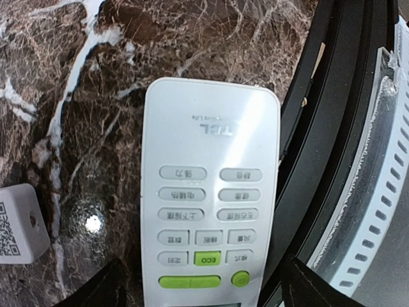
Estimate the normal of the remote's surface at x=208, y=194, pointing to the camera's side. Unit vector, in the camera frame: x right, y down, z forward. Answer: (0.15, 0.04, -0.99)
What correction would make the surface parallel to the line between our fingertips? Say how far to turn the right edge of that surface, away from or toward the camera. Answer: Turn it toward the camera by 8 degrees
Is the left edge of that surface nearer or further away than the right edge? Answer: Nearer
